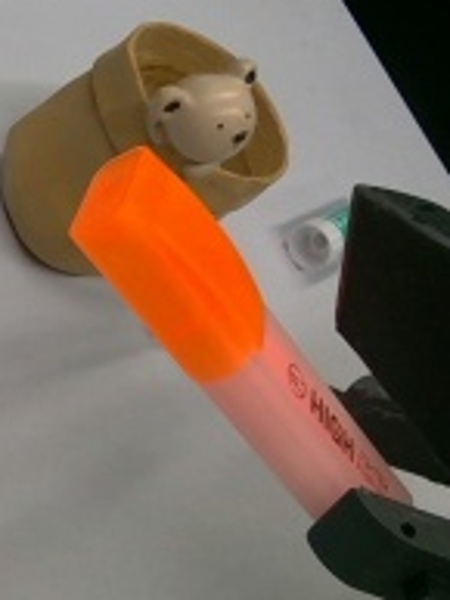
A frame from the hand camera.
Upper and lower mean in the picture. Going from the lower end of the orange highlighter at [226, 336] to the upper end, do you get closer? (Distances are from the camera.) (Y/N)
Y
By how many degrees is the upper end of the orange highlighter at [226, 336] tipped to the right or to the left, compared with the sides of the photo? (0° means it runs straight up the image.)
38° to the left
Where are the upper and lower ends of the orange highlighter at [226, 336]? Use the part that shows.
[97, 170] and [374, 528]
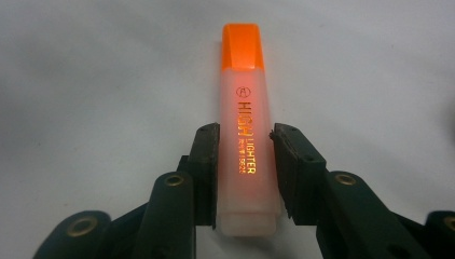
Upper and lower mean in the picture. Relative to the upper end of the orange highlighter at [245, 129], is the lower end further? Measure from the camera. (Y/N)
N
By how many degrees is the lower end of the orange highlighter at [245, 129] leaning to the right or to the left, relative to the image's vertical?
2° to the right
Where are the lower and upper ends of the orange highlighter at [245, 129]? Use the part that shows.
[248, 235] and [242, 23]
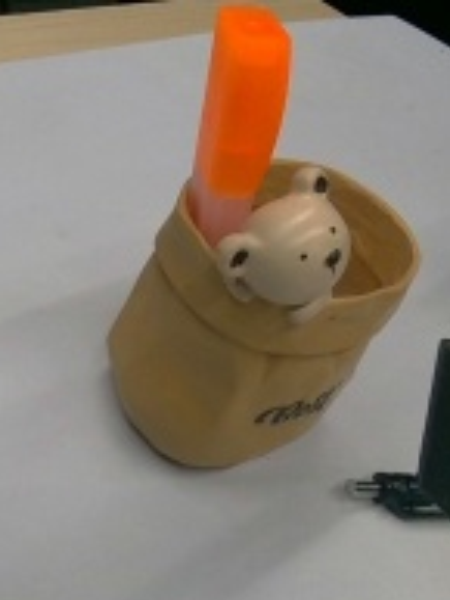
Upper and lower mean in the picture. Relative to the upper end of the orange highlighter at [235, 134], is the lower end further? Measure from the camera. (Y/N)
Y
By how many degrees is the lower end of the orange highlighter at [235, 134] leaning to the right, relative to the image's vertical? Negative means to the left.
-13
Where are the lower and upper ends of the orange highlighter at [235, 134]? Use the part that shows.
[210, 246] and [264, 8]
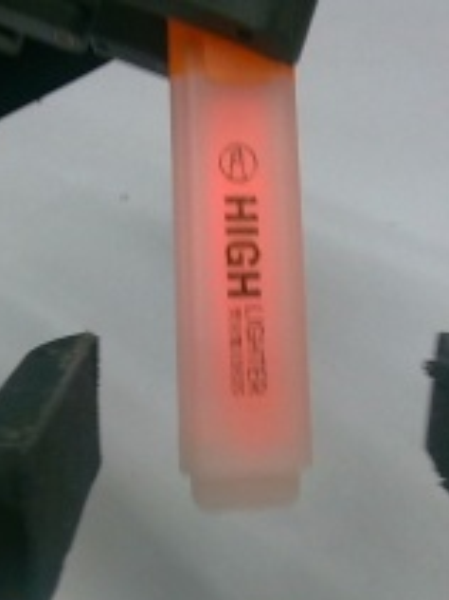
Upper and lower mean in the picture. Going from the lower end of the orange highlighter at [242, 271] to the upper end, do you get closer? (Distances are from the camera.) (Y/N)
N
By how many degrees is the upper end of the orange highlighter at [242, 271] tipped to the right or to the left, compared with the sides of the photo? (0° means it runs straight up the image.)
4° to the left
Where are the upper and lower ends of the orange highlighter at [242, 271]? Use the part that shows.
[226, 19] and [257, 505]
